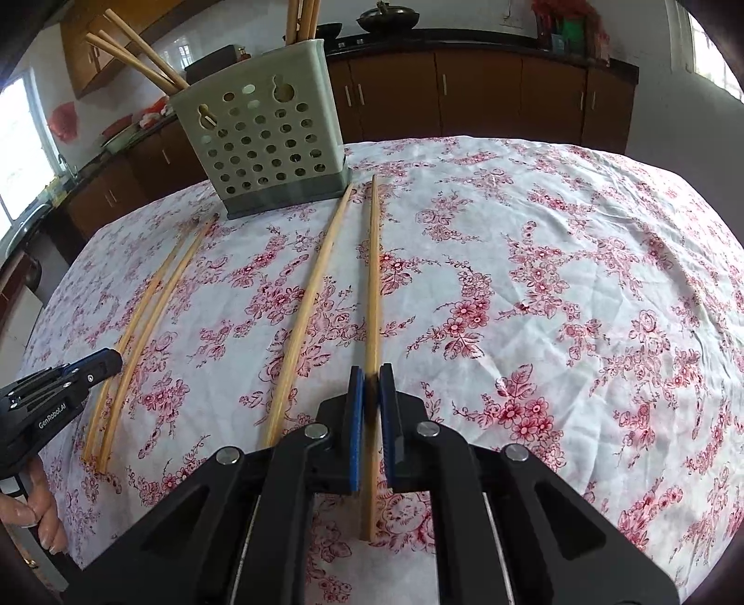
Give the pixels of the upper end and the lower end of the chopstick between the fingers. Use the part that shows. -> (376,175) and (367,541)
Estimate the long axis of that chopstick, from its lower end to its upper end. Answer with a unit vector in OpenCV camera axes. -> (0.02, -0.77, 0.63)
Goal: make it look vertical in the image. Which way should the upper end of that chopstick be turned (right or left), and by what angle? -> turn it left by 1 degree
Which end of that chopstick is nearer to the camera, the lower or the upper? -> lower
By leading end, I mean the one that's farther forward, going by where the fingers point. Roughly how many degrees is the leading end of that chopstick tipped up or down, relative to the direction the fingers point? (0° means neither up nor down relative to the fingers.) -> up by 36 degrees
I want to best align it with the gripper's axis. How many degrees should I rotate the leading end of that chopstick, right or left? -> turn it left by 2 degrees
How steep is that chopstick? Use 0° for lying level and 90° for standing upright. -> 0 degrees
